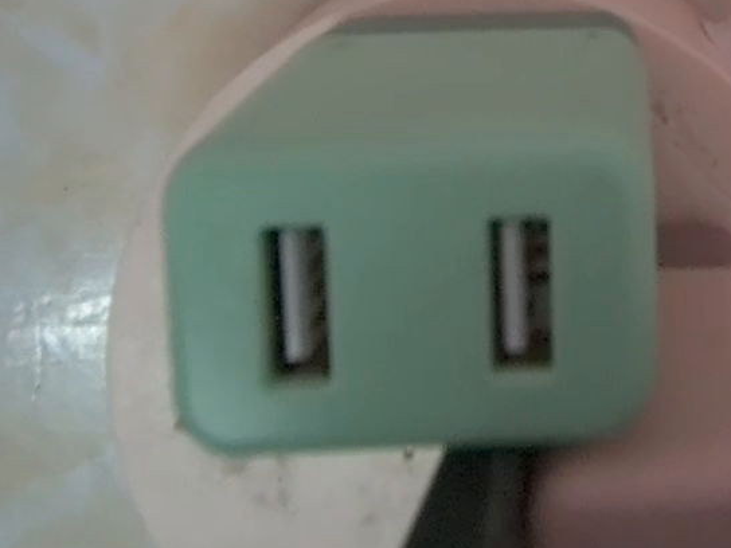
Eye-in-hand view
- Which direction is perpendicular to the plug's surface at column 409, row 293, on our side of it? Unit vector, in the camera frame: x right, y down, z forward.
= (-0.24, 0.39, -0.89)
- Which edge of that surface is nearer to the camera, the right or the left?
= the right edge
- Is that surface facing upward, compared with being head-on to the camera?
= no
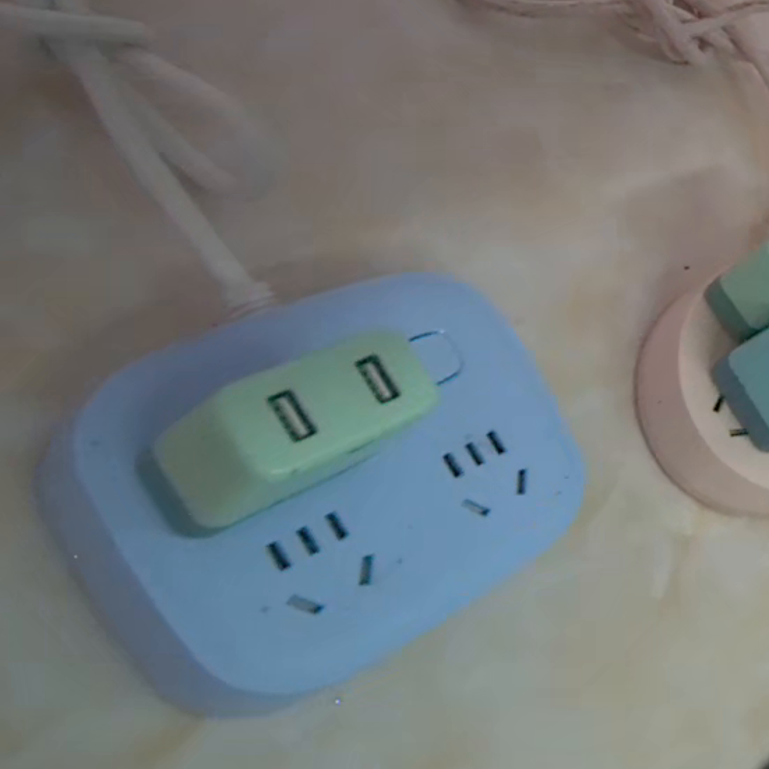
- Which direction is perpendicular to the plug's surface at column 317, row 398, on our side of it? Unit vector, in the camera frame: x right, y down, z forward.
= (0.31, -0.31, -0.90)
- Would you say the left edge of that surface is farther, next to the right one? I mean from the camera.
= no
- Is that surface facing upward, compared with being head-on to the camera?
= yes
